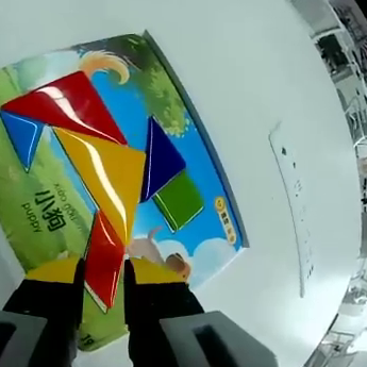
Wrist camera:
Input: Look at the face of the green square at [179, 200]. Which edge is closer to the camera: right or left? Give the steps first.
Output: Normal (right, down, forward): x=0.55, y=-0.08, z=-0.83
Result: Left.
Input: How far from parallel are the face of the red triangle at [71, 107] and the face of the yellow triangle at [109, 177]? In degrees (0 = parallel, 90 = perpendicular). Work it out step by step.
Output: Normal (right, down, forward): x=0.55, y=-0.10, z=-0.83
Other normal: x=0.55, y=-0.08, z=-0.83
Result: 1 deg.
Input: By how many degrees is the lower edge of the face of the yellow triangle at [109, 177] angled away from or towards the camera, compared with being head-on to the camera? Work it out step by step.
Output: Normal (right, down, forward): x=0.55, y=-0.08, z=-0.83
Result: 6 deg towards.
